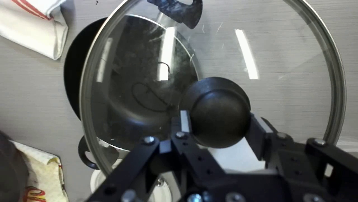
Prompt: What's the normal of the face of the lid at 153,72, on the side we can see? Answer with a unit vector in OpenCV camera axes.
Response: (-0.02, 0.11, -0.99)

